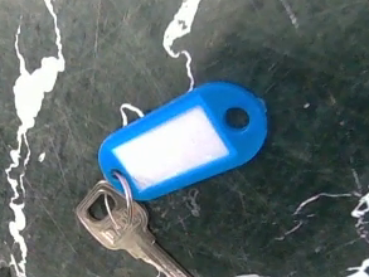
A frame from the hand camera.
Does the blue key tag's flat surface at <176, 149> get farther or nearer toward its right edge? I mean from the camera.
Nearer
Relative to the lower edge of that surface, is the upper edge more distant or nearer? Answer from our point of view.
Nearer
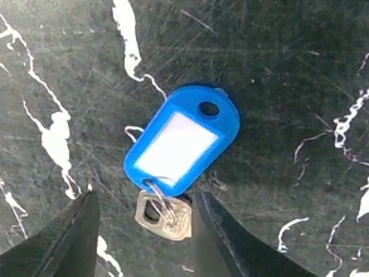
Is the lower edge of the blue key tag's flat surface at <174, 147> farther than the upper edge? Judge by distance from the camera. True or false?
True
